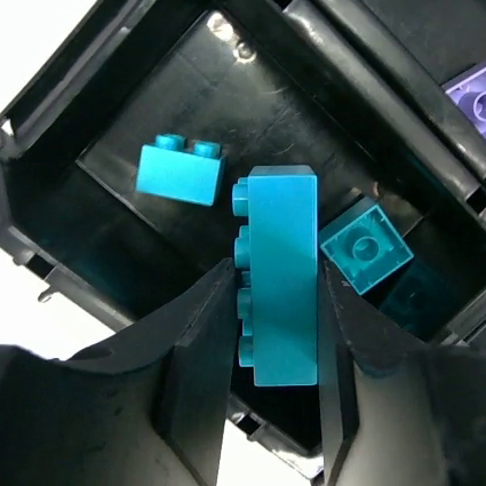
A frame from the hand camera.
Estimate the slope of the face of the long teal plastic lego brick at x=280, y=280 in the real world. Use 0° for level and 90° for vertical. 2 deg
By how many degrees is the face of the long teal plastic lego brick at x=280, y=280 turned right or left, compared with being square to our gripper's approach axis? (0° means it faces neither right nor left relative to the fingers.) 4 deg right
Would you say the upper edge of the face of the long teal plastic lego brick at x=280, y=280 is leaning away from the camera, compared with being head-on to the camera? No
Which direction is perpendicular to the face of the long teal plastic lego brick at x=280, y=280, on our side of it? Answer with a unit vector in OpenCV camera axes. (-0.05, 0.22, -0.97)
